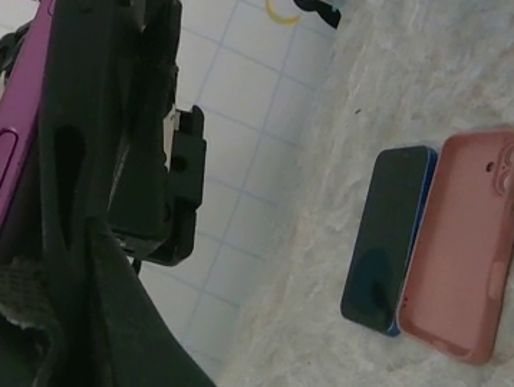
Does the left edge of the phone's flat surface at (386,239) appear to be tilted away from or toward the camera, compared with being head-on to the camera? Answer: Away from the camera.
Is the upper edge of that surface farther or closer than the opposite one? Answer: Farther.
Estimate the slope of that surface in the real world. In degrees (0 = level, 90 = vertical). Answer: 2 degrees.
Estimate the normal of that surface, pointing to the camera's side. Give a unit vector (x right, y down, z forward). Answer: x=-0.87, y=-0.33, z=-0.37
